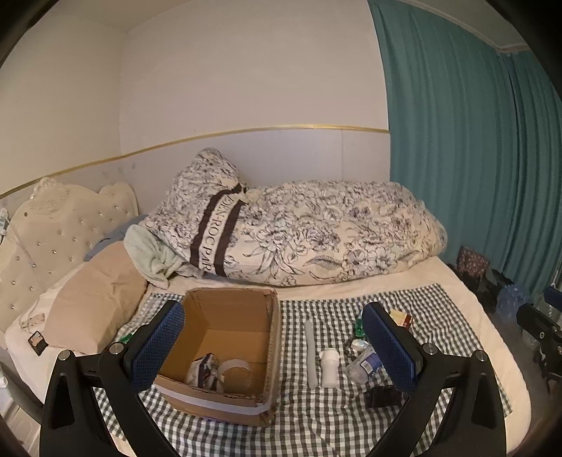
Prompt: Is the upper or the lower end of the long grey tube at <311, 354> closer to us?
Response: The lower end.

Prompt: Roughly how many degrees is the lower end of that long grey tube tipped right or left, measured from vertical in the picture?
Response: 4° right.

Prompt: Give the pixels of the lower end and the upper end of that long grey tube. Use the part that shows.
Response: <312, 388> and <308, 320>

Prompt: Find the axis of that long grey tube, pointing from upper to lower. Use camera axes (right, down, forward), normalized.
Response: (-0.04, 0.36, -0.93)

